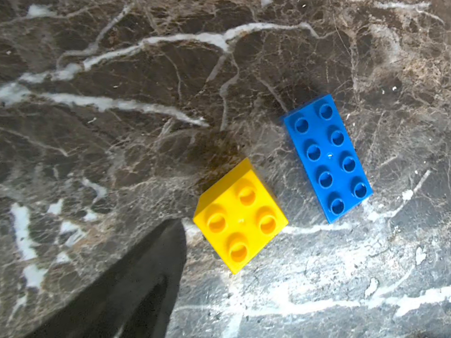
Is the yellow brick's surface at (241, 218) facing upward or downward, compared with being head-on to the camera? down
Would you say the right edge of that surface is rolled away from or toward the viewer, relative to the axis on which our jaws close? away
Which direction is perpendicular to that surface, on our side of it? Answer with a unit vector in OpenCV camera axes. (0.01, 0.16, -0.99)
